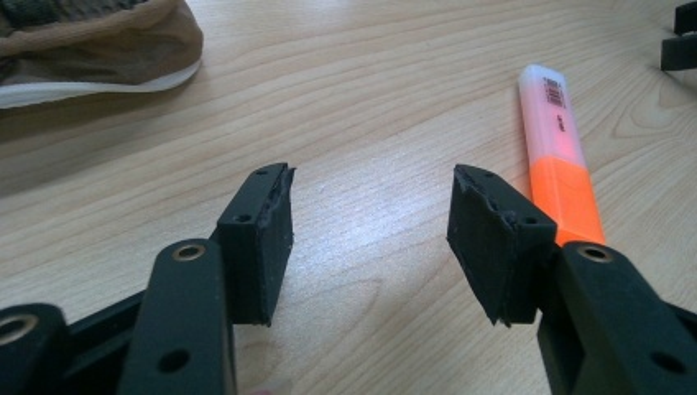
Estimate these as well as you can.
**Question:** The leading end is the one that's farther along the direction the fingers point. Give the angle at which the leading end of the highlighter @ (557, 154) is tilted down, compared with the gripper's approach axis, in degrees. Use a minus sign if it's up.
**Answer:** -34

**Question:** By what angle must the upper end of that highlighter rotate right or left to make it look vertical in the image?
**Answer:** turn it right by 12°

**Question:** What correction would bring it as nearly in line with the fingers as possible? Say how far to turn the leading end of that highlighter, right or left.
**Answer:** turn it left by 14°

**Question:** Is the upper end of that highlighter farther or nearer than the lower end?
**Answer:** farther

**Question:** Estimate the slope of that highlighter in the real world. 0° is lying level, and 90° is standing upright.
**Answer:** 1°

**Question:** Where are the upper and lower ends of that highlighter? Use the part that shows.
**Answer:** (537, 62) and (576, 246)

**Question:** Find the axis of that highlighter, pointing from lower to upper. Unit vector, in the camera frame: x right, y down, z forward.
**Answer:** (0.21, -0.77, 0.60)

